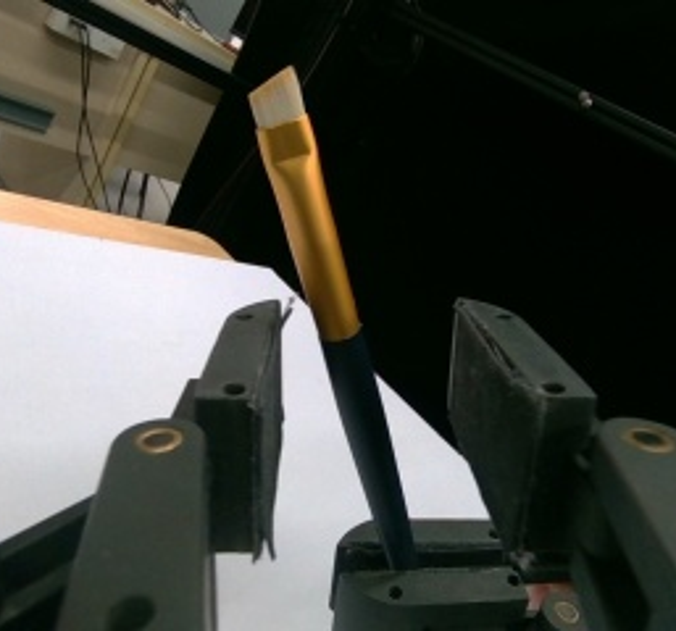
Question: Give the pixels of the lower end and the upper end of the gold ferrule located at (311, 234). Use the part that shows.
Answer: (341, 340) and (279, 123)

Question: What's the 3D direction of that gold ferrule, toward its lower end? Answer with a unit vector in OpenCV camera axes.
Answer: x=0.24, y=0.86, z=0.45

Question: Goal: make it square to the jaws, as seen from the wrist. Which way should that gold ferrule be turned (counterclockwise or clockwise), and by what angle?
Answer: turn it CW by 15°

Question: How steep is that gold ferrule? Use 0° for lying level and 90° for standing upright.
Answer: 45°

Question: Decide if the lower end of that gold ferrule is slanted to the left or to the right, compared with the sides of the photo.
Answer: right

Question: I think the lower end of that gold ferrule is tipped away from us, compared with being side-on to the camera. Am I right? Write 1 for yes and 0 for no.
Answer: 1

